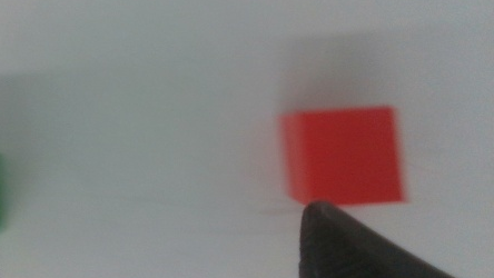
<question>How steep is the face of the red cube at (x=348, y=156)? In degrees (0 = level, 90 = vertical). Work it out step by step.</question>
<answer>Normal (right, down, forward): [0.07, -0.04, -1.00]
Up: [0.11, -0.01, -0.99]
Result: 3°.</answer>
